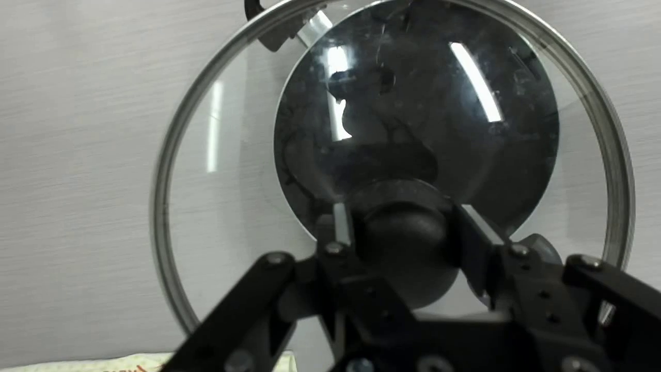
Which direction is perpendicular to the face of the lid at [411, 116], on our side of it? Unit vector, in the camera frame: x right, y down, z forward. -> x=-0.02, y=0.15, z=-0.99
